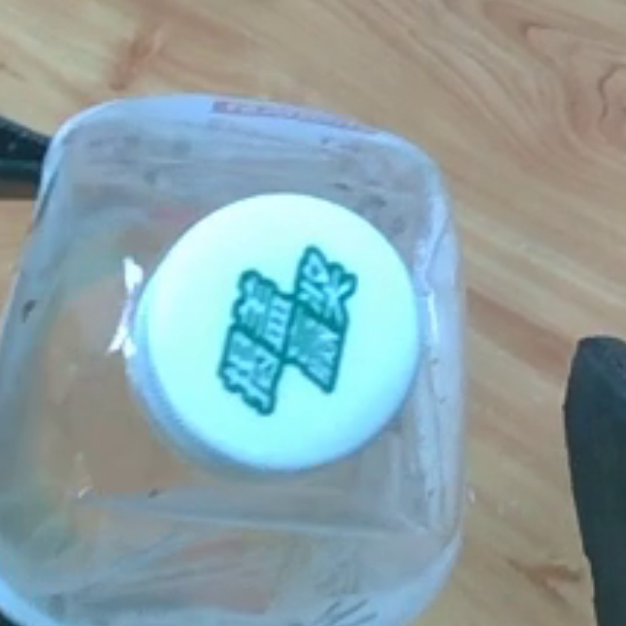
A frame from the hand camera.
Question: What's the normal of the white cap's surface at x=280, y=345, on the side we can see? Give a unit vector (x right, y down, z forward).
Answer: [0.14, -0.14, -0.98]

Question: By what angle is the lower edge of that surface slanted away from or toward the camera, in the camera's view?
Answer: 7° toward the camera

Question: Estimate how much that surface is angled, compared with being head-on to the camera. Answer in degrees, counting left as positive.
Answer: -6

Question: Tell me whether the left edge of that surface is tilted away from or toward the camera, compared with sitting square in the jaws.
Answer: toward the camera

